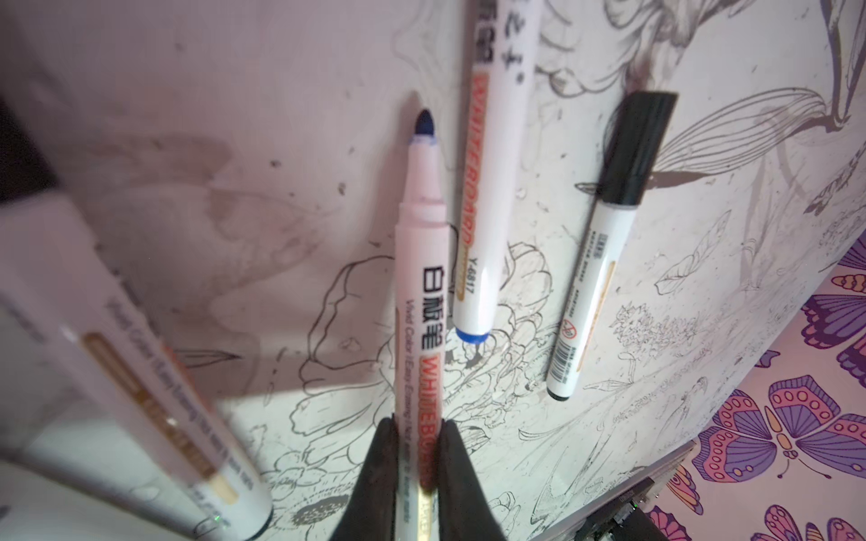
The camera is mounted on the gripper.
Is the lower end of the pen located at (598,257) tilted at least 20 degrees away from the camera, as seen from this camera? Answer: Yes.
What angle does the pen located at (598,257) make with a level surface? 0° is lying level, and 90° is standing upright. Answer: 0 degrees.
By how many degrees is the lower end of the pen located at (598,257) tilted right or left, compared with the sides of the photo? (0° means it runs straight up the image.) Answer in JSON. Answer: {"direction": "left", "degrees": 18}
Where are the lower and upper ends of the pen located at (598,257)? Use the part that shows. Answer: (554,398) and (650,92)
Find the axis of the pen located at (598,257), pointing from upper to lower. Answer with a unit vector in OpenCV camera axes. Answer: [-0.02, 0.85, 0.52]
